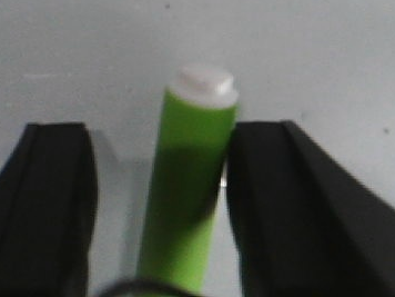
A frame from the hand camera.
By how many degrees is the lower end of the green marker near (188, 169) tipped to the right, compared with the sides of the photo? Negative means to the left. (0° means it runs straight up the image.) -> -8
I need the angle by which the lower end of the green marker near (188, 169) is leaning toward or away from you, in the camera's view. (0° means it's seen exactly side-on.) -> Away from me by 30 deg.
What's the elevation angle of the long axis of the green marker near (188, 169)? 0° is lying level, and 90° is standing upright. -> 2 deg.
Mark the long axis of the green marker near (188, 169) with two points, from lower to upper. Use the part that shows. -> (172, 287) and (203, 64)
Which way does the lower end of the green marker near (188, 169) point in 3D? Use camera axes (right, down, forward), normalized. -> [-0.14, 0.88, 0.45]
